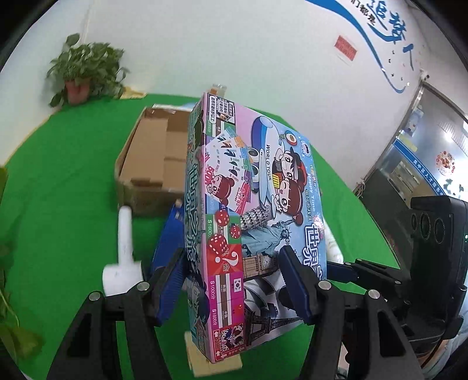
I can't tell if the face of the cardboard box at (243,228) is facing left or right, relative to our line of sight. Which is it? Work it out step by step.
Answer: Normal (right, down, forward): (0.54, -0.24, -0.81)
Result: right
